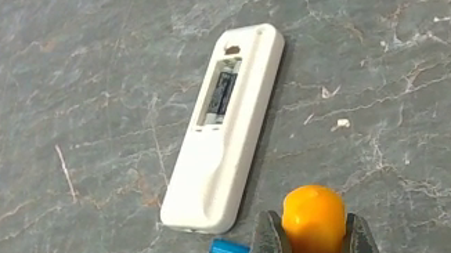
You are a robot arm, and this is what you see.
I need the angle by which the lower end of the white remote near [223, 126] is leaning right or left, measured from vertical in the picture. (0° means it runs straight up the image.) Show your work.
Ends: lower [197, 234]; upper [250, 18]
Result: 14° left.
